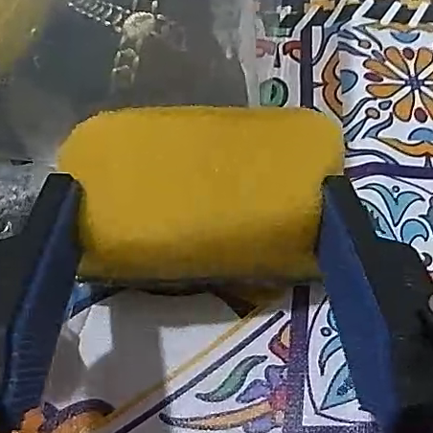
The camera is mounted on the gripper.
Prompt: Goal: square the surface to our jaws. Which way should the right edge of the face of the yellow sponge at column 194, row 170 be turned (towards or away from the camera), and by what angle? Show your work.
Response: Normal (right, down, forward): x=-0.04, y=-0.29, z=-0.95
Line between the fingertips: x=1.00, y=0.00, z=0.04
Result: turn it away from the camera by 4°

